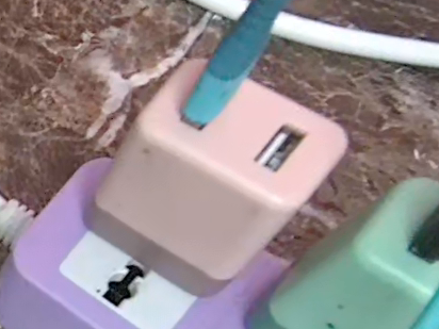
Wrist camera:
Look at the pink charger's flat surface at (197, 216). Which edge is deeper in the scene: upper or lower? Lower.
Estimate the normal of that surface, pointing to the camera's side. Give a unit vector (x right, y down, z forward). x=-0.41, y=0.64, z=-0.64
